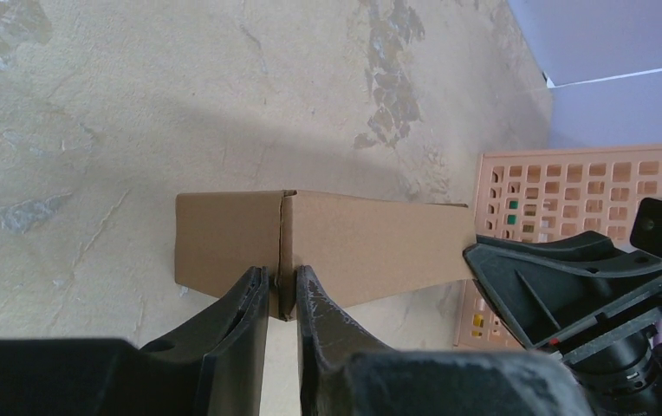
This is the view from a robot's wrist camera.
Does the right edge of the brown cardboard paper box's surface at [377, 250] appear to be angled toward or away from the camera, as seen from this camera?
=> away
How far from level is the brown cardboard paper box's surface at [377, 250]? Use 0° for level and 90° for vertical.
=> 4 degrees
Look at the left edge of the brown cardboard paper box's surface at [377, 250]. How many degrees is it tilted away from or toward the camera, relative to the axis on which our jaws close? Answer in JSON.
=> {"direction": "toward", "degrees": 43}
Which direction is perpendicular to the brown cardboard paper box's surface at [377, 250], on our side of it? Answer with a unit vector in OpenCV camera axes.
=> (0.74, -0.02, -0.67)
